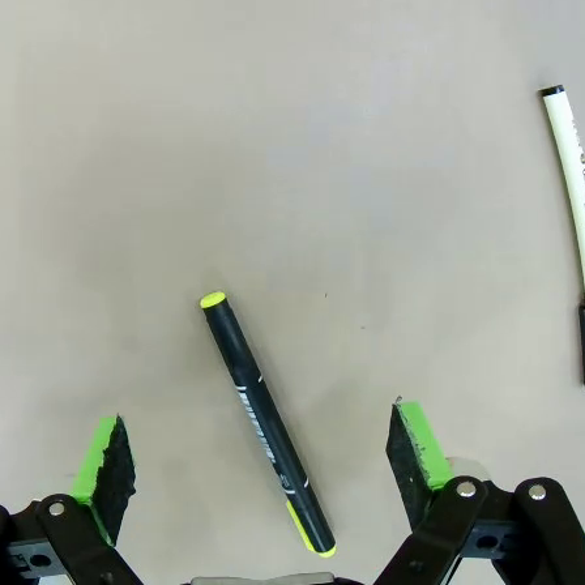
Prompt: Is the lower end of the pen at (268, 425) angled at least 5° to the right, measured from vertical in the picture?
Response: yes

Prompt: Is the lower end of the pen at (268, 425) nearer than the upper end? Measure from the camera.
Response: no

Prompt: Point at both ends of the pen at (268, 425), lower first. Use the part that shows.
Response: (328, 556) and (211, 293)

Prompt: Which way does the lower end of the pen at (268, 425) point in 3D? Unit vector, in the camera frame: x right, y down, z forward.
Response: (0.34, 0.90, 0.29)

